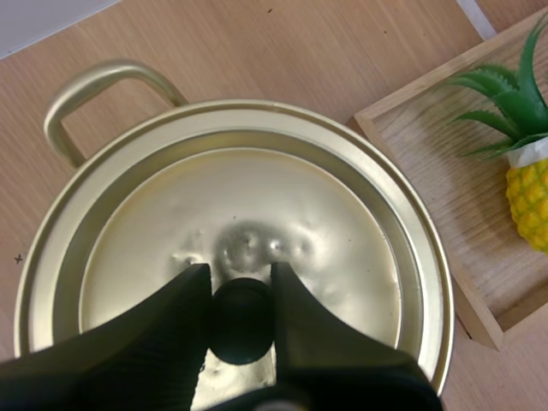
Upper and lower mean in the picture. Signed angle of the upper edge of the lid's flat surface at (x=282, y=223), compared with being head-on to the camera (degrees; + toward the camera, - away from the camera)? -1
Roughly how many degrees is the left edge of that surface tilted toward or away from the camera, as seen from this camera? 3 degrees toward.
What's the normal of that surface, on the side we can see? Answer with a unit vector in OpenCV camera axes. x=0.02, y=-0.07, z=-1.00
